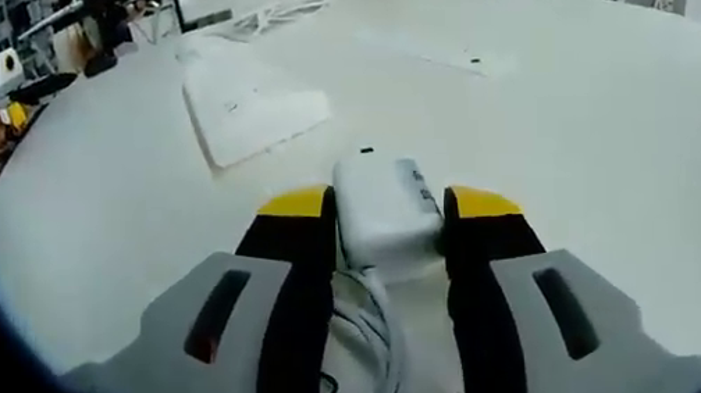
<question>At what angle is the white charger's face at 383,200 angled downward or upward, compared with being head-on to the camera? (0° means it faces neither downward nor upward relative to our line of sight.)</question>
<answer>43 degrees up.</answer>
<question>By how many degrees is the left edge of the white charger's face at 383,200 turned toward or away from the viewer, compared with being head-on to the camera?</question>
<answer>2 degrees away.</answer>
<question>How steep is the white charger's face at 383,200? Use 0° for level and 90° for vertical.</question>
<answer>5 degrees.</answer>
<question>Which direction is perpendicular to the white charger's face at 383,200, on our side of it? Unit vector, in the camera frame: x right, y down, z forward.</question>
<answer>x=-0.08, y=-0.69, z=-0.72</answer>
